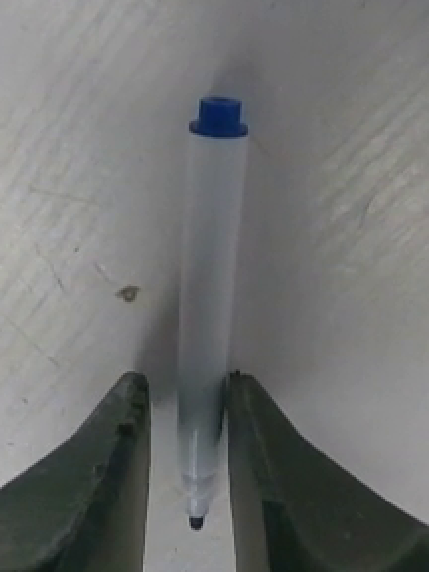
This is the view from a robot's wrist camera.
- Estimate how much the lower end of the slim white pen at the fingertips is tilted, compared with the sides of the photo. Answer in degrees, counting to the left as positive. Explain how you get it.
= Ends: lower (193, 529); upper (217, 98)
Result: 3
